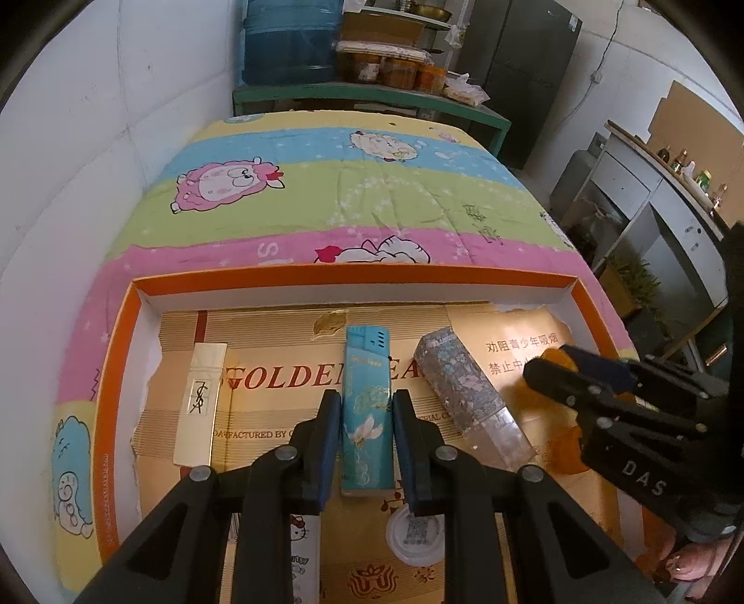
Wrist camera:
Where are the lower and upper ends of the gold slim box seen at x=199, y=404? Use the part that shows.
x=191, y=468 and x=212, y=339
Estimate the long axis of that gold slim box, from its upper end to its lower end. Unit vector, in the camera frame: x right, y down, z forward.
[0.10, 0.73, -0.67]
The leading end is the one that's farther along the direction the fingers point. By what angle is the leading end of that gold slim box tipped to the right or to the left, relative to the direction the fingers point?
To the left by 7°.
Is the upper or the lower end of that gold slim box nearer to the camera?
The lower end.
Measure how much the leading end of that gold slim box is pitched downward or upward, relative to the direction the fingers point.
Upward by 37°.
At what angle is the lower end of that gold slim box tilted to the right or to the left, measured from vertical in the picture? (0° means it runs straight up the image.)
To the left by 10°.
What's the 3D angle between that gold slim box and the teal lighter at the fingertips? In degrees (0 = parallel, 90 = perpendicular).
6°.
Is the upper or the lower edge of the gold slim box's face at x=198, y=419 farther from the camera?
The upper edge.
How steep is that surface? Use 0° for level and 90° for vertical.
4°.
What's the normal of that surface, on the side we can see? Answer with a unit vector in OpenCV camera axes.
[0.13, -0.67, -0.73]
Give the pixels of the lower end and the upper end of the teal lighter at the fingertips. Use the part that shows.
x=365, y=495 and x=368, y=325
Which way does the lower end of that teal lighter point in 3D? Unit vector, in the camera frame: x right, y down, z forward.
[0.00, 0.74, -0.67]
